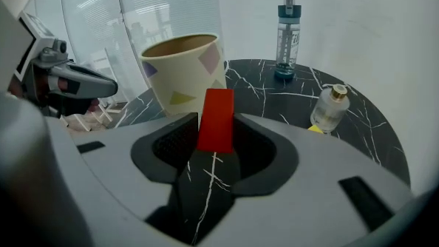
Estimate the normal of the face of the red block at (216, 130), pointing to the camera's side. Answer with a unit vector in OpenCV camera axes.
(0.00, -0.15, -0.99)
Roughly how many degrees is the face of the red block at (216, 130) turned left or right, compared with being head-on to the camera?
1° left
